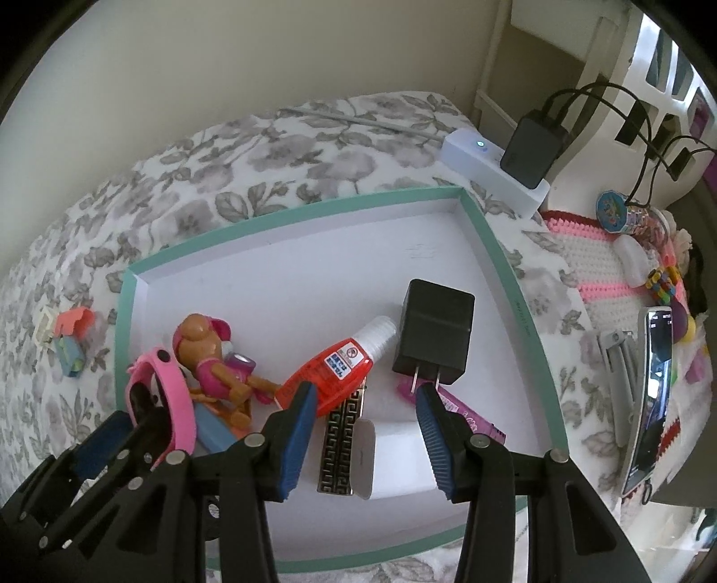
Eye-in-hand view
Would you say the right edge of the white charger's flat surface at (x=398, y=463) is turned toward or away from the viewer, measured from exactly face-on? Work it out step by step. Normal (right, down, forward): [0.41, -0.30, -0.86]
Result: Away.
